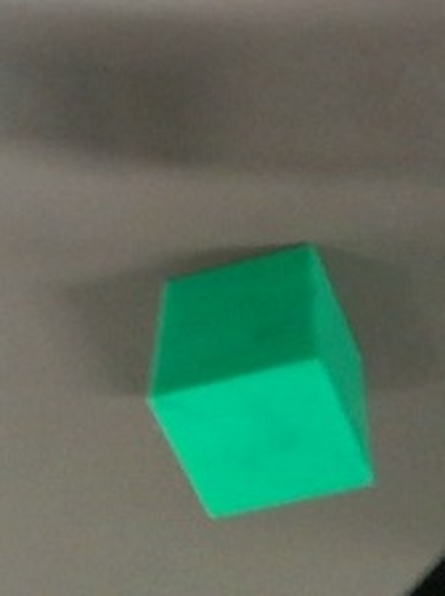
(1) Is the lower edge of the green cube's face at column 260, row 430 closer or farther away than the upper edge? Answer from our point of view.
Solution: Farther away.
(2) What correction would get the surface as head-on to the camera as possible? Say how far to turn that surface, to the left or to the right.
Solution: Turn it to the right by 2 degrees.
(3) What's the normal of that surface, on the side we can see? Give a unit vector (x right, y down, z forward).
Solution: (-0.06, 0.61, -0.79)
